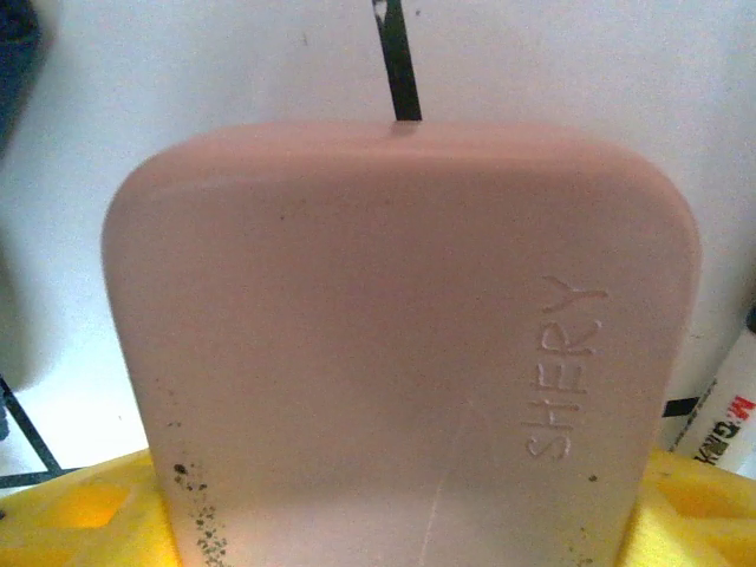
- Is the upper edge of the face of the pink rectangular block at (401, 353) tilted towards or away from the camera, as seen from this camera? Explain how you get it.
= Normal (right, down, forward): [-0.02, 0.40, -0.92]
Result: towards the camera
